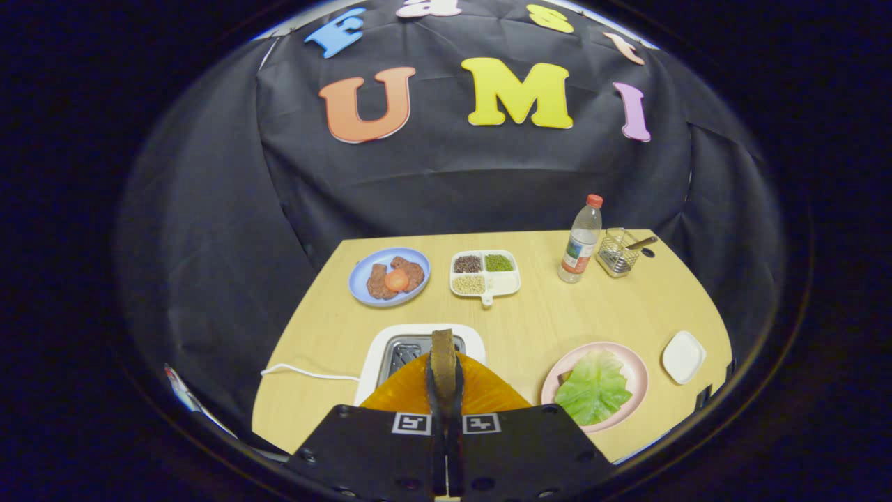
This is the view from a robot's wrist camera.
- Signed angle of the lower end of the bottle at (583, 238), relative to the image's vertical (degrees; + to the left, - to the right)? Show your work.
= Ends: lower (567, 282); upper (595, 194)
Result: 17
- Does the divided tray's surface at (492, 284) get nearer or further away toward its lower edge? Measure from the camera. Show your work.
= Normal (right, down, forward): [-0.06, -0.78, -0.63]
Result: Nearer.
